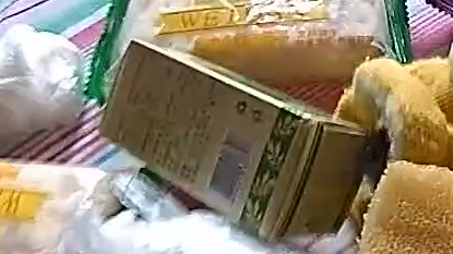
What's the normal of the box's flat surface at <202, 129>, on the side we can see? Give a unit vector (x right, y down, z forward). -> x=-0.62, y=-0.22, z=-0.75
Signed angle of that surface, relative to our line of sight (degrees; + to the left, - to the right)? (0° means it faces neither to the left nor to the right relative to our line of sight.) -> 42
